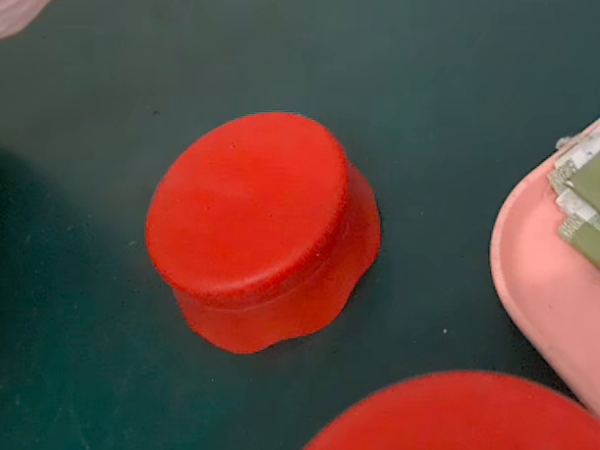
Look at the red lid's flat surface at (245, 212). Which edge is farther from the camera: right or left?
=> left
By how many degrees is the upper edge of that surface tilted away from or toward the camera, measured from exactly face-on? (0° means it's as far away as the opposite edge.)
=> 36° away
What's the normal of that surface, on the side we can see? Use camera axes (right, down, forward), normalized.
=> (-0.27, -0.54, -0.80)
